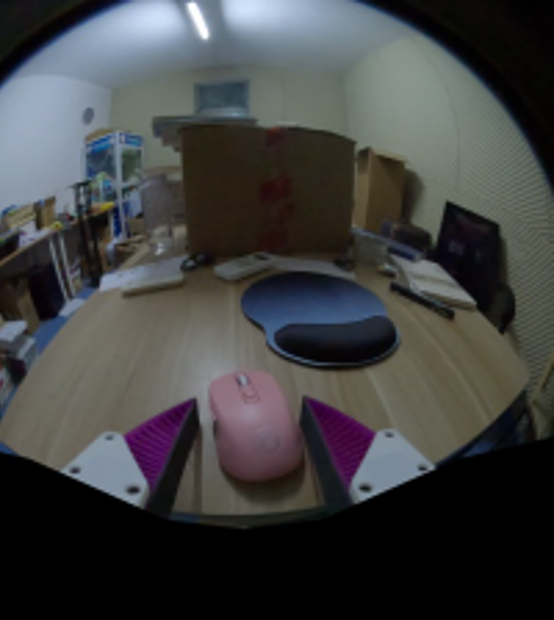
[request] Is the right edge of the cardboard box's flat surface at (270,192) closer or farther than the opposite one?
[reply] farther
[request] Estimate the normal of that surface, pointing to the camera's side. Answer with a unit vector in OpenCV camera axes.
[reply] x=0.27, y=0.52, z=-0.81
